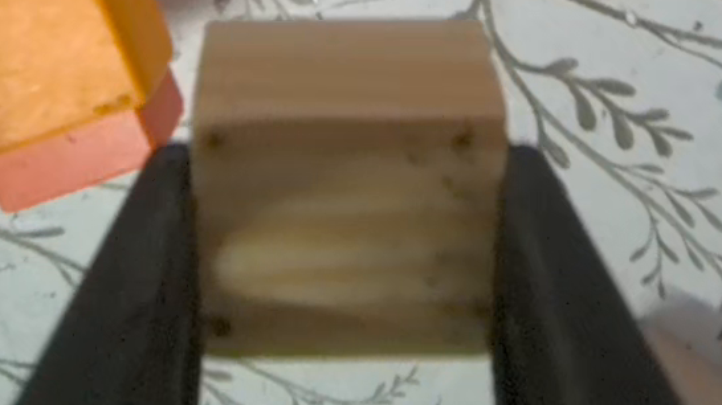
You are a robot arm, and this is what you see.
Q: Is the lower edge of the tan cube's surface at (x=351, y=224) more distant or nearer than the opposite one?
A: more distant
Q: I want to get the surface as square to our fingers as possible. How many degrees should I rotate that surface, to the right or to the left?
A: 0 degrees
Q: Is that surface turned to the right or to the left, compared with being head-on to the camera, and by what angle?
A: to the right by 1 degree
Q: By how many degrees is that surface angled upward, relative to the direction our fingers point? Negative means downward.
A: 23
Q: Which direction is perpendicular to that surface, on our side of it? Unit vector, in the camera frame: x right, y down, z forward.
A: (0.02, 0.53, -0.85)
